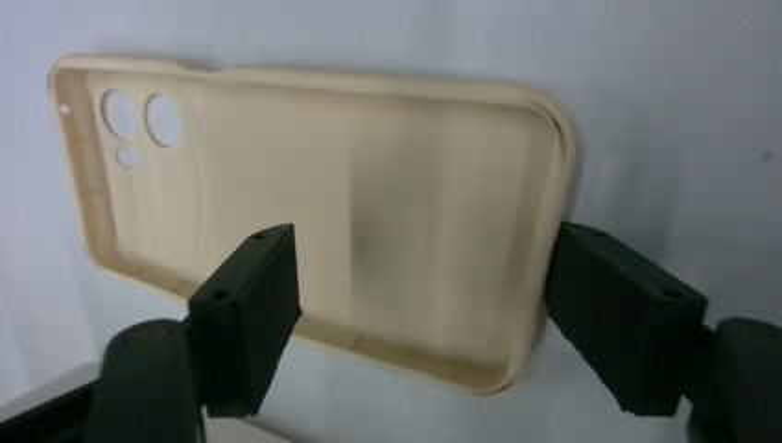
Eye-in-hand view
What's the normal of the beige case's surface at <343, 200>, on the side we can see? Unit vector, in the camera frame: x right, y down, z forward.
(-0.37, 0.30, -0.88)
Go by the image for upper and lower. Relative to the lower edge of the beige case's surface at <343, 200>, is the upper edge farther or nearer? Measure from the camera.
Nearer.
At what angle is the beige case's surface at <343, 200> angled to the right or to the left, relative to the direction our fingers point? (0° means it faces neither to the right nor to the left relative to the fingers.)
Left by 22°.
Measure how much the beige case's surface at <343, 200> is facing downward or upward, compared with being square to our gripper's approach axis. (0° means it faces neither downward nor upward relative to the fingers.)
Down by 1°.
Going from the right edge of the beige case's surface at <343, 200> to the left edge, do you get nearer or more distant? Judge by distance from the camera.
More distant.
